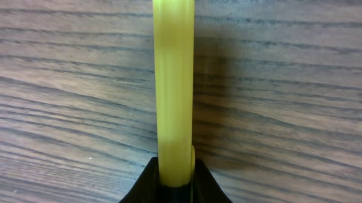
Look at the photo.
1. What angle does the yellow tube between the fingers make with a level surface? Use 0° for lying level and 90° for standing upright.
0 deg
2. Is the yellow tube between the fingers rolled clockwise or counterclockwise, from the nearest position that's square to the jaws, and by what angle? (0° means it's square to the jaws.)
0 deg
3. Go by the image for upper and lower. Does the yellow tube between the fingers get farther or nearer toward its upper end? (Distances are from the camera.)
nearer
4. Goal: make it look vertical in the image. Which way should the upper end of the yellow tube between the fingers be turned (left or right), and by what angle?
0 deg
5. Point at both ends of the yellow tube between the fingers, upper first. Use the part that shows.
x=174, y=0 and x=174, y=186
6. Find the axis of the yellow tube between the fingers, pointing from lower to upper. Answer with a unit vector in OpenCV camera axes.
(0.01, -0.97, -0.25)
